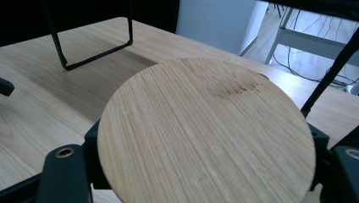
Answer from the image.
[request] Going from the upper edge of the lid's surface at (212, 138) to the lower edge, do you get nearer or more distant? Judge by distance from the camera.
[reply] Nearer
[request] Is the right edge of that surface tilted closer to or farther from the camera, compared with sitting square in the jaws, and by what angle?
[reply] Closer by 1 deg
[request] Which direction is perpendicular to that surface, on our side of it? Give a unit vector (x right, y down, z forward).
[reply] [-0.01, -0.65, -0.76]
